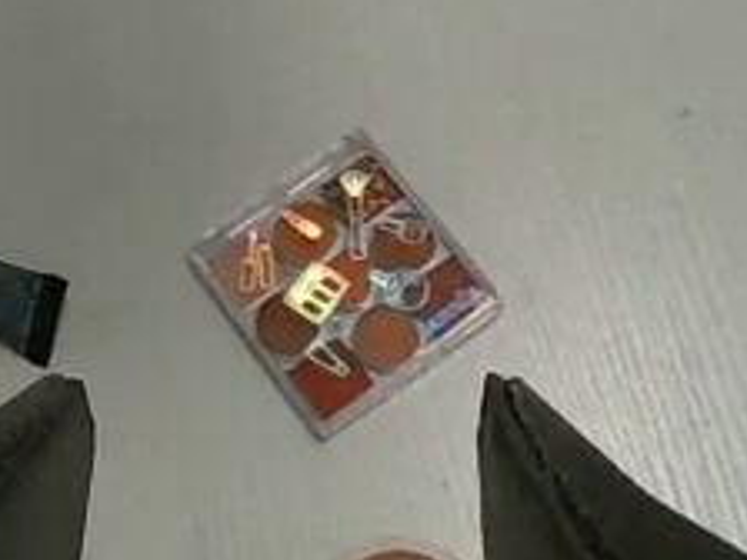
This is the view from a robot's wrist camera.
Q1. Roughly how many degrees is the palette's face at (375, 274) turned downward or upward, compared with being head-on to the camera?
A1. 22 degrees up

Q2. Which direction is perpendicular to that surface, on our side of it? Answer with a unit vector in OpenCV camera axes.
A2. (-0.04, -0.37, -0.93)

